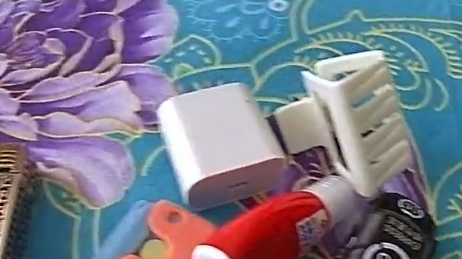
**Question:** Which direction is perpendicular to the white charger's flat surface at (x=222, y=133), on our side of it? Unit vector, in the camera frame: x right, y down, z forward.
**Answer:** x=0.06, y=-0.58, z=-0.81

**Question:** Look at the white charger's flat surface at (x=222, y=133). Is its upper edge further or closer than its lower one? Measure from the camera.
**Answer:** Further.

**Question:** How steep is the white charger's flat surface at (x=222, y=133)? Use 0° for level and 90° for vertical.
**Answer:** 3°.

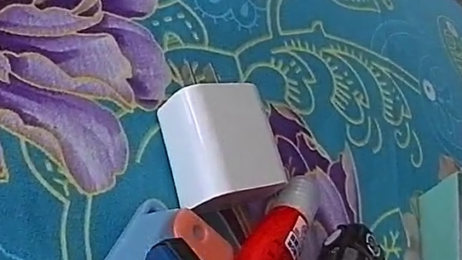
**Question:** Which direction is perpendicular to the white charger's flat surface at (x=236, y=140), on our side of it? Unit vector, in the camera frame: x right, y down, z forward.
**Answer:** x=0.57, y=-0.42, z=-0.71

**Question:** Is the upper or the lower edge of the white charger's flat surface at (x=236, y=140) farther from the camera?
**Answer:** Upper.

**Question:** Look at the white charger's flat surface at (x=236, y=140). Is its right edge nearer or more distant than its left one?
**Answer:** More distant.

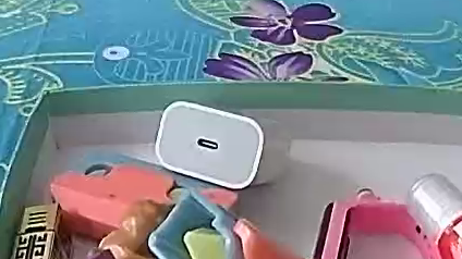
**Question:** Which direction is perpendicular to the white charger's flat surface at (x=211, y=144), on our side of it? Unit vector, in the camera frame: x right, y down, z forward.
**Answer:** x=-0.34, y=-0.01, z=-0.94

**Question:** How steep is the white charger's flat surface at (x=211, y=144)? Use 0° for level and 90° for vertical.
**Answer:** 58°.

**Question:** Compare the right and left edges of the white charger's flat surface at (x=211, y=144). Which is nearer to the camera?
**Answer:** Right.

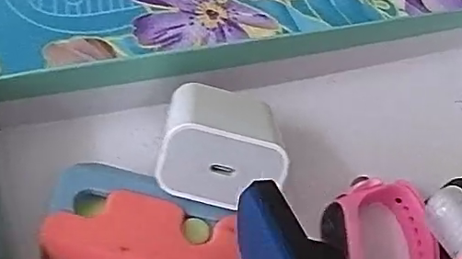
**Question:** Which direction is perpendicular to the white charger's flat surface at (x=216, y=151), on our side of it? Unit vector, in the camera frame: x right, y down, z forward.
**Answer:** x=0.06, y=0.39, z=-0.92

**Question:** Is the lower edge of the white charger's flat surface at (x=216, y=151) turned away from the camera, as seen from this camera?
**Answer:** Yes.

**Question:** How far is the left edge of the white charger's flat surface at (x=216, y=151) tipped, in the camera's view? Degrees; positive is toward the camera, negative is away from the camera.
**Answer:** 2

